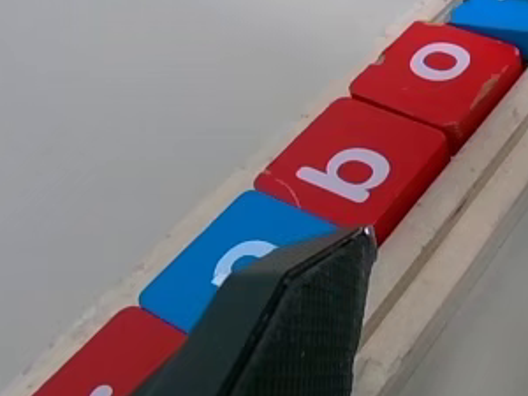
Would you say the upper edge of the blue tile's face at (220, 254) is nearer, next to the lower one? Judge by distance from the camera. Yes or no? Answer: no
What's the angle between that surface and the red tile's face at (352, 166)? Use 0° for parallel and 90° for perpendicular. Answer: 4°
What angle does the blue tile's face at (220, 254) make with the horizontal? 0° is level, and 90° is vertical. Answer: 0°
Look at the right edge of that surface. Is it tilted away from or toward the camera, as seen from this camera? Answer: toward
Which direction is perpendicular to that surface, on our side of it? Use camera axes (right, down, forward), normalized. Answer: x=-0.32, y=-0.64, z=-0.70
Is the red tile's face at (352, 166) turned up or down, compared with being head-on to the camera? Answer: up
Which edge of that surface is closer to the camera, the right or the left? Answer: right
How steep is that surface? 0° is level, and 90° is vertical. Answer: 4°
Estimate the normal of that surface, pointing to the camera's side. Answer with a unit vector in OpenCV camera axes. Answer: x=-0.26, y=-0.67, z=-0.70
